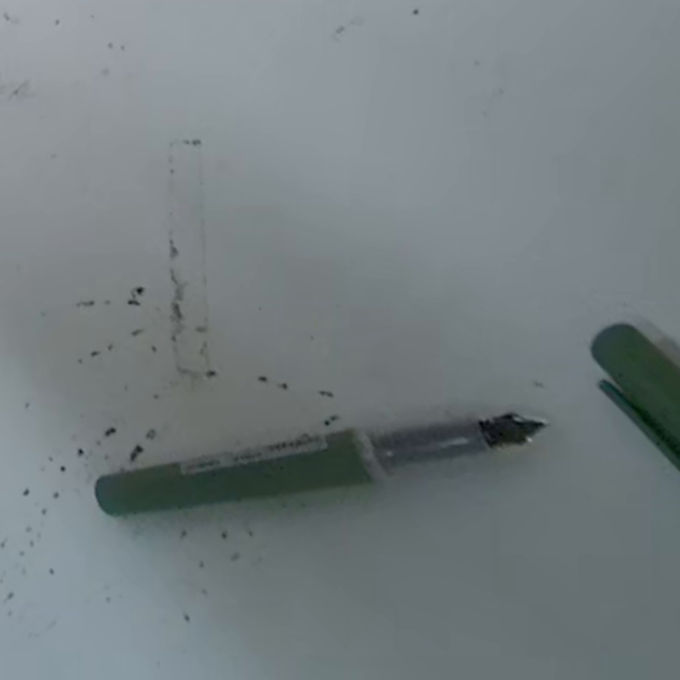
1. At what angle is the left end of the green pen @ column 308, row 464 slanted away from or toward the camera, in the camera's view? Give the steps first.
Ends: left column 97, row 498; right column 545, row 424
Axis, right to left (right, down, forward): [-0.93, 0.32, 0.20]
Result: 15° away.
